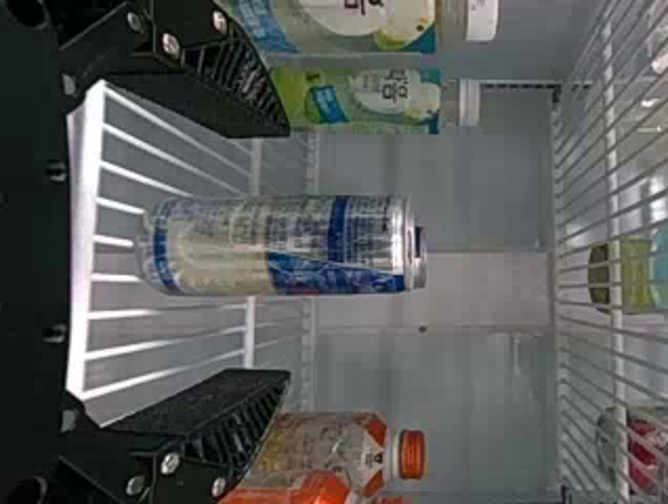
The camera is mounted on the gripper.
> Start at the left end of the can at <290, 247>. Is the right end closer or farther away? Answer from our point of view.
closer
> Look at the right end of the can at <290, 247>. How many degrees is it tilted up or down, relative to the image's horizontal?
up by 3°
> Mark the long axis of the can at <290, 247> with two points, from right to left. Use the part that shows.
<418, 240> and <136, 256>
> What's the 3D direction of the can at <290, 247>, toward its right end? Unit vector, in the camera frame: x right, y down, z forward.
x=0.97, y=-0.06, z=-0.25
